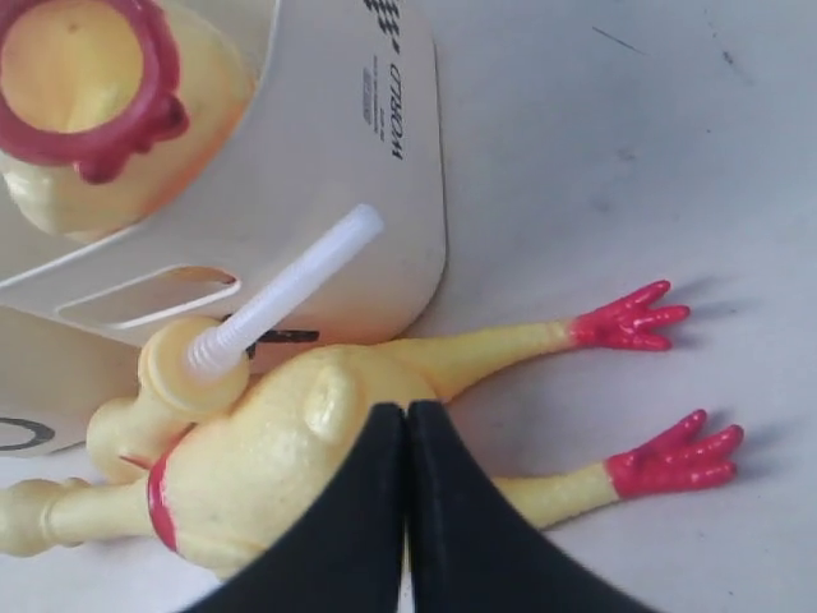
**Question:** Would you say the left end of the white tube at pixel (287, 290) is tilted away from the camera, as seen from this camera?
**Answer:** yes

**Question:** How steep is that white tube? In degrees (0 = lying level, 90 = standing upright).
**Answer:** 10 degrees

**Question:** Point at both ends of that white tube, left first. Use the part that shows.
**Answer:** (191, 374) and (377, 212)

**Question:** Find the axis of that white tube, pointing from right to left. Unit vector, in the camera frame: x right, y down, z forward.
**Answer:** x=-0.72, y=0.55, z=0.42

